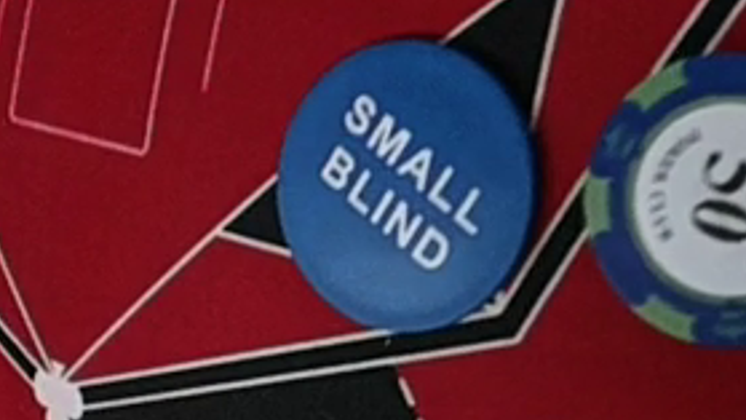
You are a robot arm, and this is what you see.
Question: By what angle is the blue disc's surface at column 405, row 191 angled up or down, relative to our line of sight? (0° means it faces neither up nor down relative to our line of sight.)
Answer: 0 deg

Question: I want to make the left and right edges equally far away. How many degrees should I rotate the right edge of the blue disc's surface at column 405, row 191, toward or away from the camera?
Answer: turn it away from the camera by 26 deg

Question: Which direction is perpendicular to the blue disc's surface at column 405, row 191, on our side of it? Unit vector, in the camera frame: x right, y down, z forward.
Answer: [-0.47, 0.02, -0.88]

